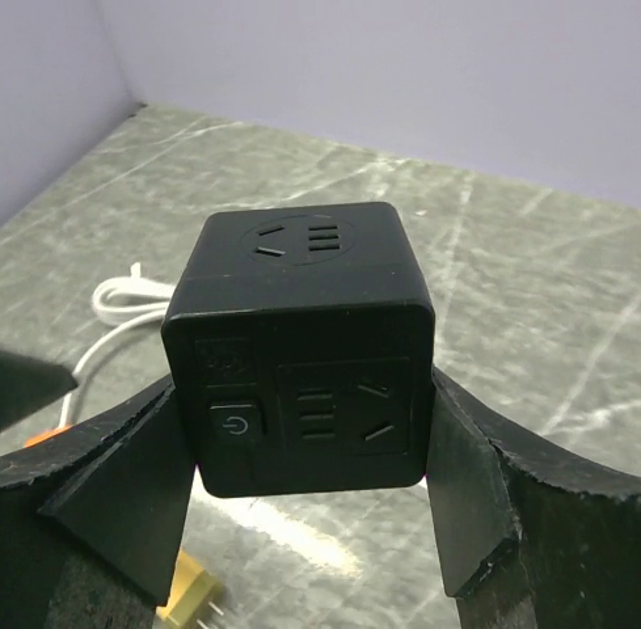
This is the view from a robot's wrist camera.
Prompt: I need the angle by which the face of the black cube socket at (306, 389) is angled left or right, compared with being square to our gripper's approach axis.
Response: 2° right

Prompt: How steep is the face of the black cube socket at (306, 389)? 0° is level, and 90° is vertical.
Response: 66°

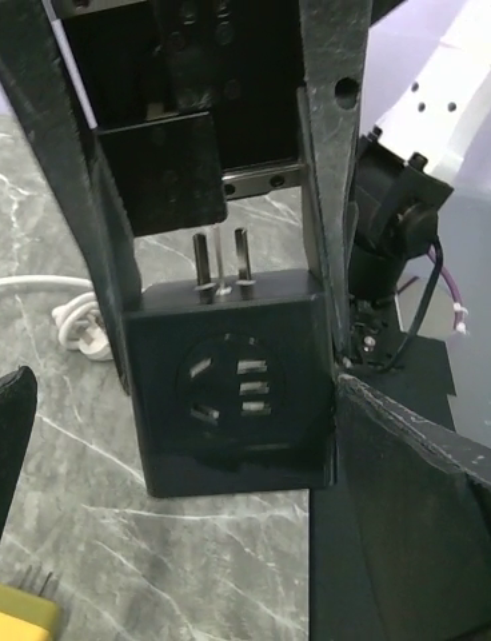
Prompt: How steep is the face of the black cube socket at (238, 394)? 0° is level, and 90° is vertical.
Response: 61°

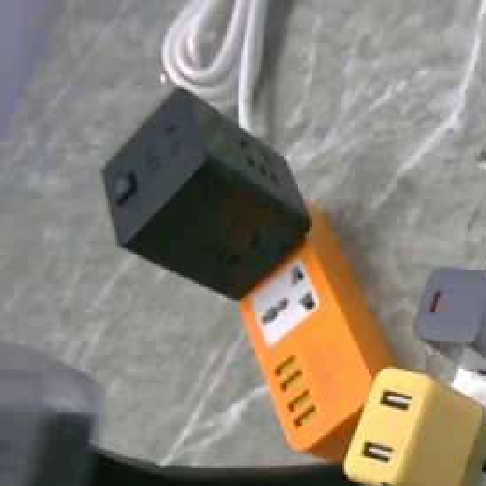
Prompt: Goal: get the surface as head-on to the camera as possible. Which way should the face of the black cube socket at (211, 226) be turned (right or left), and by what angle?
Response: Turn it 11° left

